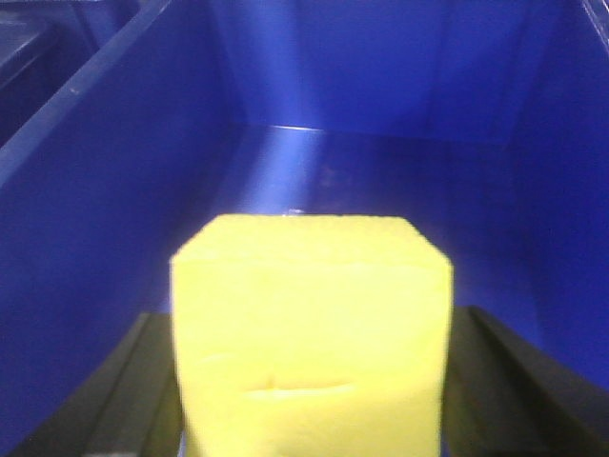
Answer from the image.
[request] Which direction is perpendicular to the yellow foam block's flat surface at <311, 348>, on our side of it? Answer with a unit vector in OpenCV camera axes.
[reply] (0.00, 0.12, -0.99)
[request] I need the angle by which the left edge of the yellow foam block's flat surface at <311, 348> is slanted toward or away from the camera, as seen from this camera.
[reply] toward by 1 degree
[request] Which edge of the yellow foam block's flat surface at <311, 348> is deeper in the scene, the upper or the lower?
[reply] lower
